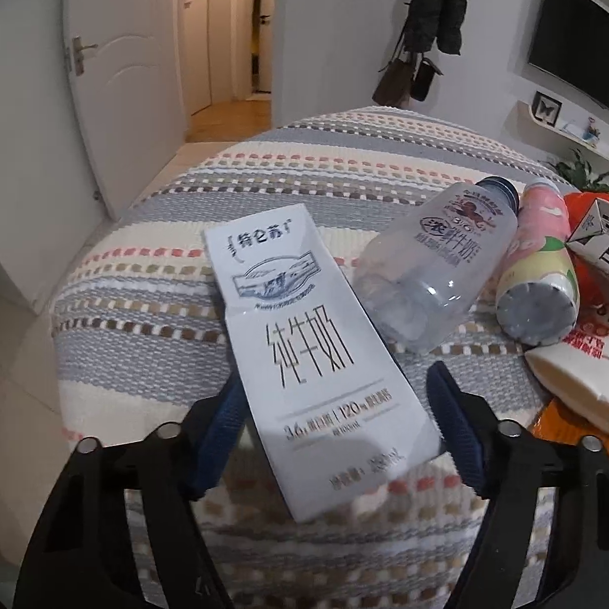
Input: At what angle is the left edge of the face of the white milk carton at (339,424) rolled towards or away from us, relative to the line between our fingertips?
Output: 1 degree towards
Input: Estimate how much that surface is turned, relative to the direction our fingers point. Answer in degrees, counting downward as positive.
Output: -44
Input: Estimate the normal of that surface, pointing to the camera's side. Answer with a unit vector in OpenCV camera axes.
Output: [-0.07, -0.44, -0.90]
